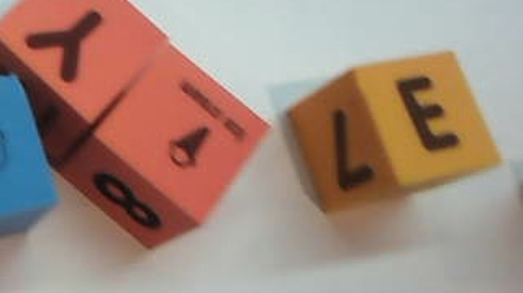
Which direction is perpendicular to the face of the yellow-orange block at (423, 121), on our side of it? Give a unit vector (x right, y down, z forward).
(0.47, -0.30, -0.83)
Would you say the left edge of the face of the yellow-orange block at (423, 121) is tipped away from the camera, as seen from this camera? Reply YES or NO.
NO
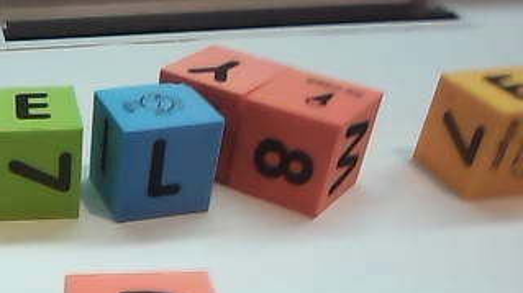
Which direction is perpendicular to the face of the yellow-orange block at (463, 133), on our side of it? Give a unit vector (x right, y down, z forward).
(-0.90, 0.06, -0.44)
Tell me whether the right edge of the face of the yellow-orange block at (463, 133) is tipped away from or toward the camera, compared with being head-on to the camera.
Toward the camera
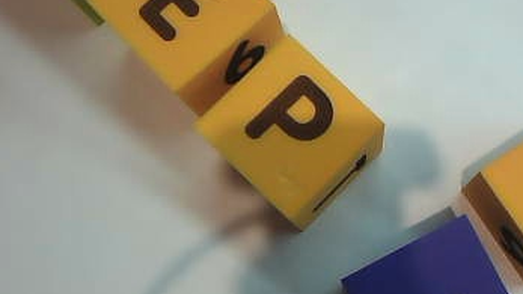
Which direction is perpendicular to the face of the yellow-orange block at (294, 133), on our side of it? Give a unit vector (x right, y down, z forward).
(-0.14, -0.21, -0.97)
